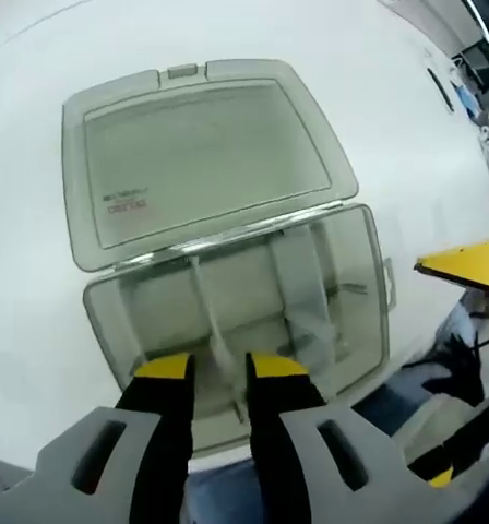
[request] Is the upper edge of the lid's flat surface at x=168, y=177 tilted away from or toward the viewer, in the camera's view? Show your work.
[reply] Normal (right, down, forward): x=0.35, y=-0.14, z=-0.93
Result: Away
